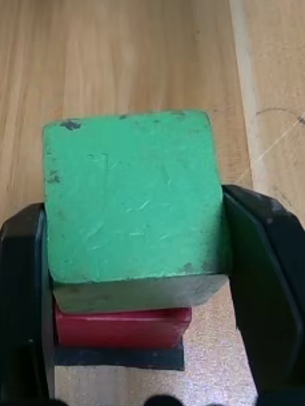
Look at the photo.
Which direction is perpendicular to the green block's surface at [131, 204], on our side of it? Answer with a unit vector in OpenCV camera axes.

(0.09, -0.34, -0.94)

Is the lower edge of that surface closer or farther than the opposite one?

Closer.

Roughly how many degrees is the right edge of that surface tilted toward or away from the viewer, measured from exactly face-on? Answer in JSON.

{"direction": "away", "degrees": 3}

